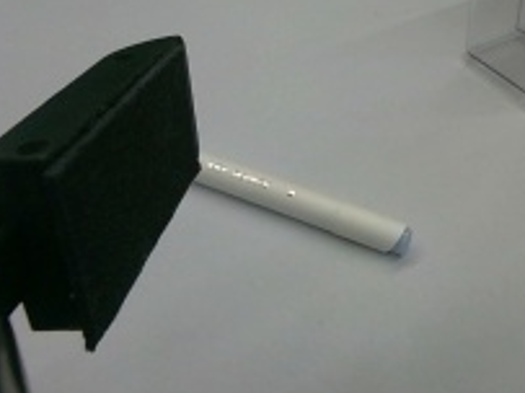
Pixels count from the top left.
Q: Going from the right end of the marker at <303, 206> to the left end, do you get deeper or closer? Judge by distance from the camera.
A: deeper
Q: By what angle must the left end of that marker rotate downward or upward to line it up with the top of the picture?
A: turn it down by 19°
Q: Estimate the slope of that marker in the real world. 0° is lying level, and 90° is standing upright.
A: 1°
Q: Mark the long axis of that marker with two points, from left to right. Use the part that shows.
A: <195, 167> and <409, 242>
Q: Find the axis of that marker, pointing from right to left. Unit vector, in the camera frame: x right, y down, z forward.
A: (-0.85, -0.31, 0.43)
